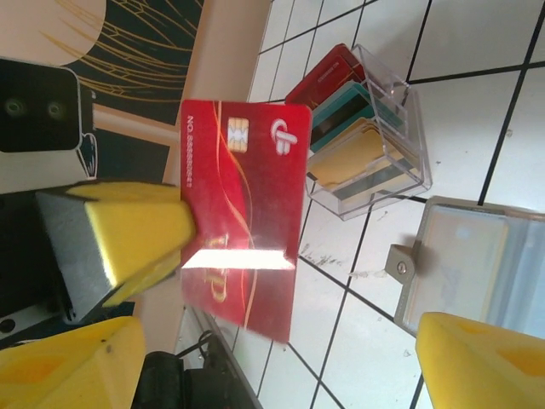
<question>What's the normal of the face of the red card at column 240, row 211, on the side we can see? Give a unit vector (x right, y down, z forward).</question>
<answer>[-0.51, 0.16, -0.85]</answer>
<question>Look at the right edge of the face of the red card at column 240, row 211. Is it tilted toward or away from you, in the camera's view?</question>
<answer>toward me</answer>
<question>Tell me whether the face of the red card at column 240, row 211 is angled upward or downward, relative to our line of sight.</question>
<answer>downward</answer>
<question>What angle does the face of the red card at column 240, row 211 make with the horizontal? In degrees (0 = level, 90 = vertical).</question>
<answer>36 deg</answer>
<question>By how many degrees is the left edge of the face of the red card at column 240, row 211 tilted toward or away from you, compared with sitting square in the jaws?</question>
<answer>30 deg away from me</answer>
